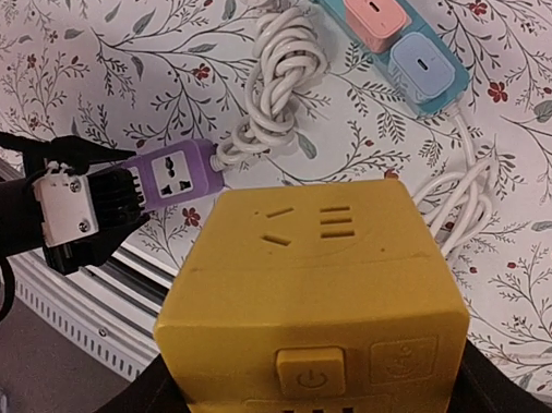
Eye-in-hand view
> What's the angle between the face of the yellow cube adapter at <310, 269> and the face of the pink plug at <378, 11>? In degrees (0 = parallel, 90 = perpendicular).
70 degrees
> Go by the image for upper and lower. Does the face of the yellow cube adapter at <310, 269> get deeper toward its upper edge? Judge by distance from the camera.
yes
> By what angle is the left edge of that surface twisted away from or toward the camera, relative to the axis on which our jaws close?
3 degrees away
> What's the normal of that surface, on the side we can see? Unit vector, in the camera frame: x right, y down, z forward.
[-0.12, -0.86, -0.49]
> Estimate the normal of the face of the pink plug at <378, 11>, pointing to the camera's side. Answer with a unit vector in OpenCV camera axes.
[-0.24, 0.18, -0.95]
